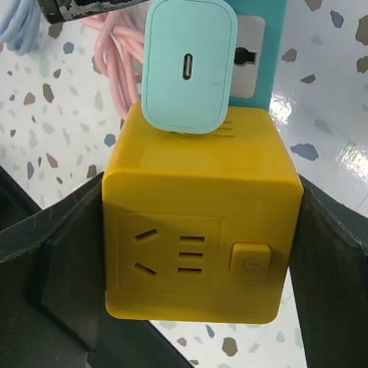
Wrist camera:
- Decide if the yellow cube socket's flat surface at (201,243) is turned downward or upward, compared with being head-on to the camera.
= down
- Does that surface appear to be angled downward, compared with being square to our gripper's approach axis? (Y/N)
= N
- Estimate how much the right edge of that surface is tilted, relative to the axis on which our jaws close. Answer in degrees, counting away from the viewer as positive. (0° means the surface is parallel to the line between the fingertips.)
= 1
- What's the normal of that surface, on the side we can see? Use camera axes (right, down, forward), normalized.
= x=-0.03, y=0.46, z=-0.89
